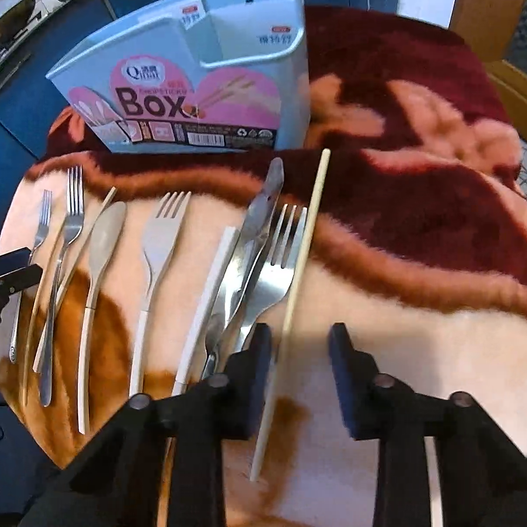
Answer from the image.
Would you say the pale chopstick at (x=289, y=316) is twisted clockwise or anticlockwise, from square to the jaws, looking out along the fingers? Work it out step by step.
Ends: upper (x=326, y=148); lower (x=252, y=481)
Axis, lower to upper (right, down, forward): (0.24, -0.95, 0.21)
Fingers: (0.12, -0.26, 0.96)
Result: Clockwise

